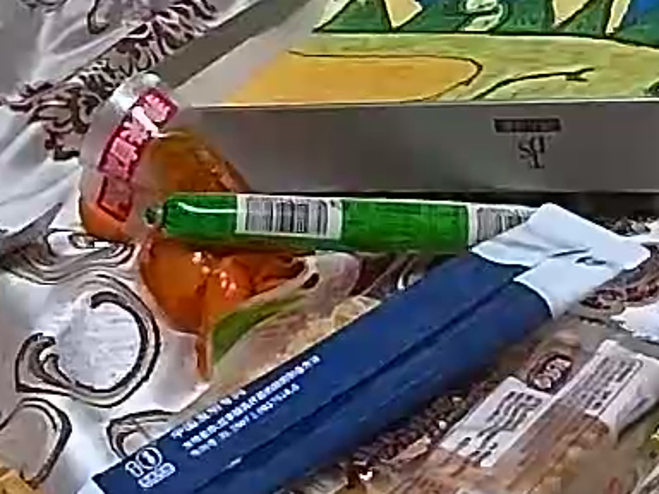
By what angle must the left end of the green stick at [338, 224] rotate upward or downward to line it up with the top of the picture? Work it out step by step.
Ends: left [144, 219]; right [532, 229]
Result: Turn it 1° down
